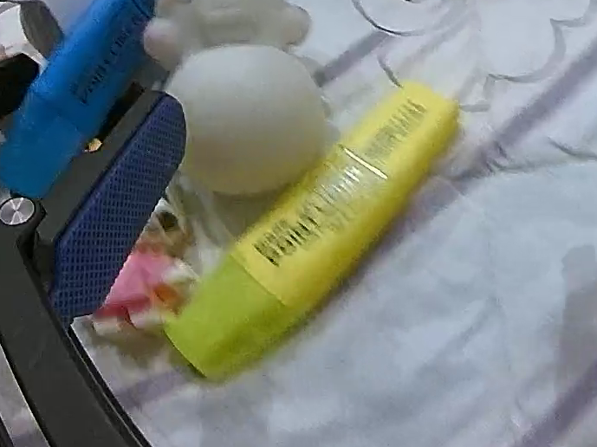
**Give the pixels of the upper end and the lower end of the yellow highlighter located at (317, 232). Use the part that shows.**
(441, 91) and (188, 362)

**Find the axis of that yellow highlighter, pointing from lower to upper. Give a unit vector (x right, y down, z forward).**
[0.67, -0.74, 0.11]

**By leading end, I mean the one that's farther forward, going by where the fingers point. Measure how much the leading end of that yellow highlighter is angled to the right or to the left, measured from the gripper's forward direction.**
41 deg to the right

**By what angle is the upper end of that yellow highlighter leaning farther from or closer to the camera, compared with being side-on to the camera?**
8 deg farther from the camera

